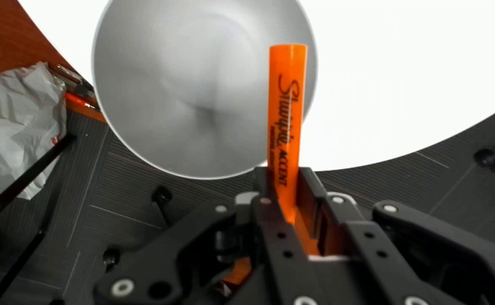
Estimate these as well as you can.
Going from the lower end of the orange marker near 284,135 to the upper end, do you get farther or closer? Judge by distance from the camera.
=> Closer
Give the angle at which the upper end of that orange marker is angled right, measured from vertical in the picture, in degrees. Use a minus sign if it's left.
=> 1
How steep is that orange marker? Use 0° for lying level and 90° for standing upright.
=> 7°
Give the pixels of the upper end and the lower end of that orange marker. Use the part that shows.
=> 286,44 and 284,222
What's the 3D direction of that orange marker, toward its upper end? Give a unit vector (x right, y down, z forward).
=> [-0.03, -0.95, -0.33]
